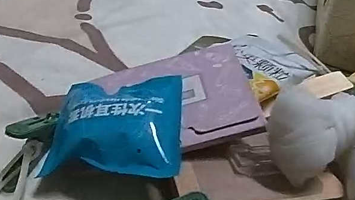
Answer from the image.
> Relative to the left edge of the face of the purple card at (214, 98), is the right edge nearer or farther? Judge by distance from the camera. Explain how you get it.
Normal (right, down, forward): (-0.18, -0.70, -0.69)
Result: Nearer.
